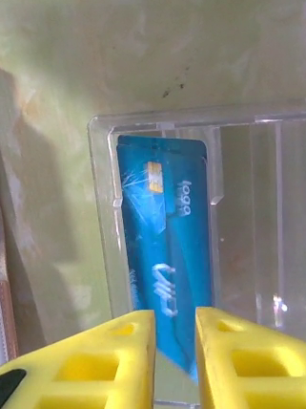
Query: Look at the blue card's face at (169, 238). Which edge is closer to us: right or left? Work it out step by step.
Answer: Normal (right, down, forward): x=-0.62, y=0.25, z=-0.75
Result: right
